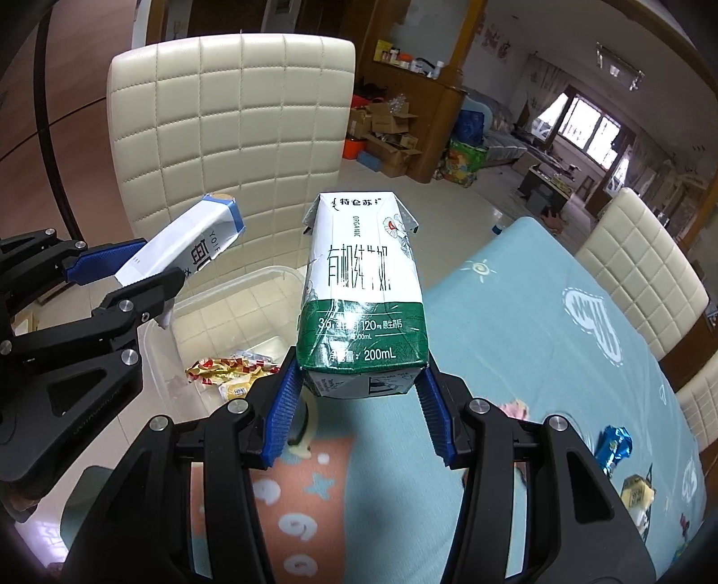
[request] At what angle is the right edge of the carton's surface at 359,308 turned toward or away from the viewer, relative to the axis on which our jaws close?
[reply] 3° away
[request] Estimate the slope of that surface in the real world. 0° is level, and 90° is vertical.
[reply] 12°
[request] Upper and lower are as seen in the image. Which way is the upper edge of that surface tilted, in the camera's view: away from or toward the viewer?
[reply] Away
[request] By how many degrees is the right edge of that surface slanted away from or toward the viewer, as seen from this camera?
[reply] 4° away
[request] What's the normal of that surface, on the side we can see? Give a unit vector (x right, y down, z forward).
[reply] x=0.06, y=-0.54, z=-0.84
